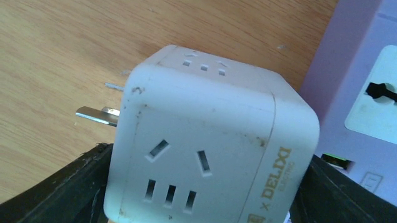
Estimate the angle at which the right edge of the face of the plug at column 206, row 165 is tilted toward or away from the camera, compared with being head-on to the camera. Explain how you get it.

Normal (right, down, forward): [-0.08, 0.33, -0.94]
Result: 3 degrees toward.

